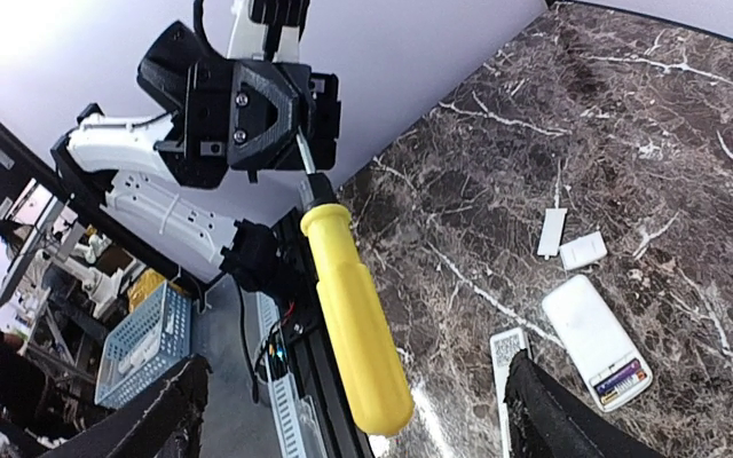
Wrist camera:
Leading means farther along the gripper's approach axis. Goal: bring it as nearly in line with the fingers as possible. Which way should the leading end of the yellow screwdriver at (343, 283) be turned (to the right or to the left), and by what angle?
turn it 18 deg to the right
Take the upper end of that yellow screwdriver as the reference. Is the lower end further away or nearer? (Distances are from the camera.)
nearer
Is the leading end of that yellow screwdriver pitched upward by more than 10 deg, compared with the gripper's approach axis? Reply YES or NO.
YES
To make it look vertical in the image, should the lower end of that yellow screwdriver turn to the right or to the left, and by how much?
turn it 17 deg to the left
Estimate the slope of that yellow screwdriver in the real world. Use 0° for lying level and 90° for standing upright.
17 deg
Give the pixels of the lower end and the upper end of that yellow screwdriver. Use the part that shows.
(392, 435) and (298, 131)
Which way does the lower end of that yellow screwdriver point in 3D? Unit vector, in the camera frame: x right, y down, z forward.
x=0.30, y=0.80, z=-0.52
